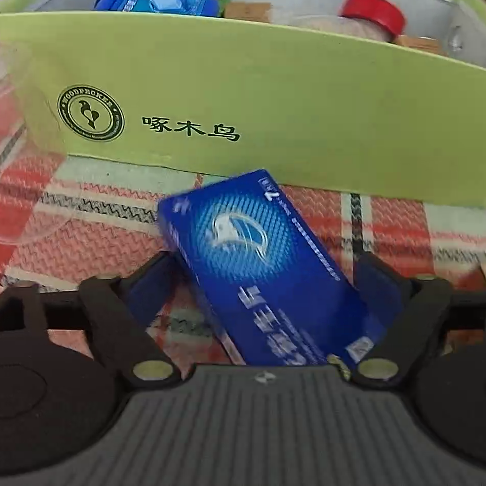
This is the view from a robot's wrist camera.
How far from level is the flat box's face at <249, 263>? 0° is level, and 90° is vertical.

2 degrees

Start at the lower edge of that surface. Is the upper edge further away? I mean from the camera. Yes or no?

Yes

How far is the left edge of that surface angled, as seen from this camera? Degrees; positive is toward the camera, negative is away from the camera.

5

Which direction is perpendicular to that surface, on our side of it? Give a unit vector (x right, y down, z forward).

x=0.06, y=-0.52, z=-0.85

